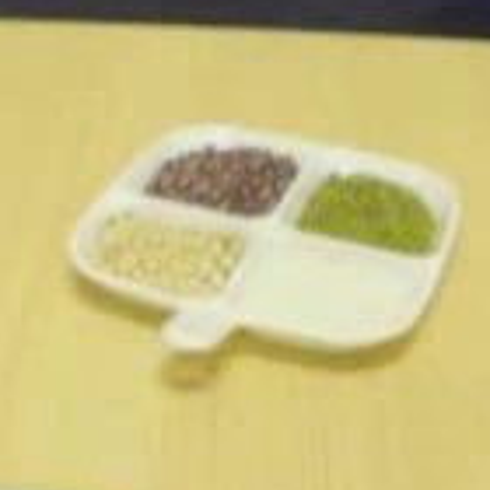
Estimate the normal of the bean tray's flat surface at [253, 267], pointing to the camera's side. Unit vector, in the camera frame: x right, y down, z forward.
[0.10, -0.80, -0.59]
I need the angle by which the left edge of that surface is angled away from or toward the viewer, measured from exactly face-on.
9 degrees toward
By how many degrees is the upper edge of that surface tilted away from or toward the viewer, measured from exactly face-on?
52 degrees away
